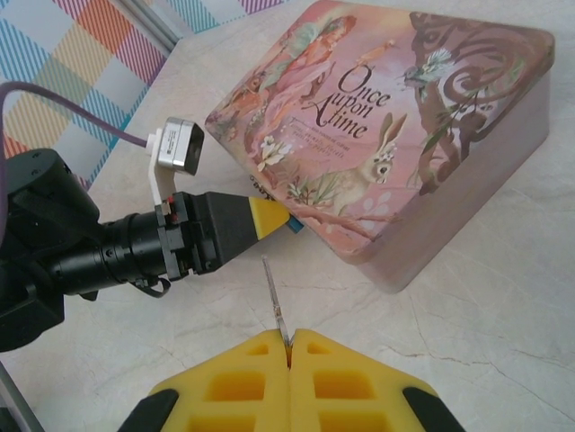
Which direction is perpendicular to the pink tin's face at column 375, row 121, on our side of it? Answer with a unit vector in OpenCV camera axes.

x=-0.52, y=-0.43, z=-0.74

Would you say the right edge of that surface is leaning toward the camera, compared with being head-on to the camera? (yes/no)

Yes.

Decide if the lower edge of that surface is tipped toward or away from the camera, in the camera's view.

Toward the camera.

